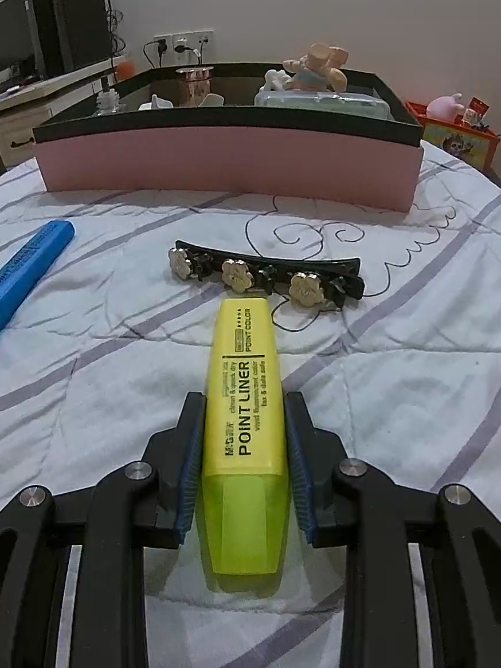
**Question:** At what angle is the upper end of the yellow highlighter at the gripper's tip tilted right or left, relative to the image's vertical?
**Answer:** 1° left

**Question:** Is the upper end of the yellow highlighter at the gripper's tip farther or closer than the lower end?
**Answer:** Farther

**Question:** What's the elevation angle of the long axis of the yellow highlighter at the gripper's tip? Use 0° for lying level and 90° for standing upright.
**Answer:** 3°

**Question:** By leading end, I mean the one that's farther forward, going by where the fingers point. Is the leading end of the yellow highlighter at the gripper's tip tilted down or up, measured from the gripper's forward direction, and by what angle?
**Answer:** 31° up

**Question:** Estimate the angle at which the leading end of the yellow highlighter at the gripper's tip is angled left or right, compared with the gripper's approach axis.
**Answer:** 1° left

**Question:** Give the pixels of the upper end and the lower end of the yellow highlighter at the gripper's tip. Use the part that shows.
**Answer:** (243, 298) and (247, 575)

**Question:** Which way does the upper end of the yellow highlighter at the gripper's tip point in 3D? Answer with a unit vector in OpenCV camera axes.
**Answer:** (-0.03, -0.75, 0.66)

